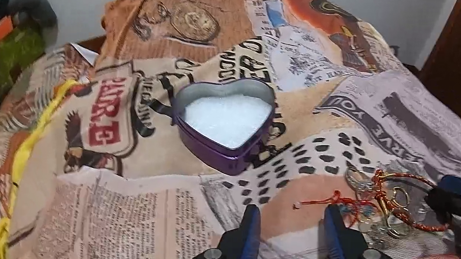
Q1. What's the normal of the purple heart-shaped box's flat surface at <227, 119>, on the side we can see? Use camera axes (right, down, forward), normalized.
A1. x=-0.05, y=-0.64, z=-0.76

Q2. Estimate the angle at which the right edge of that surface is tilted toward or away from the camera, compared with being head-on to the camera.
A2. 5 degrees toward the camera

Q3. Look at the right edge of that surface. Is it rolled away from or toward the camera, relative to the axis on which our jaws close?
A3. away from the camera

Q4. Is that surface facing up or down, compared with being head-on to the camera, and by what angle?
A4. 43 degrees up

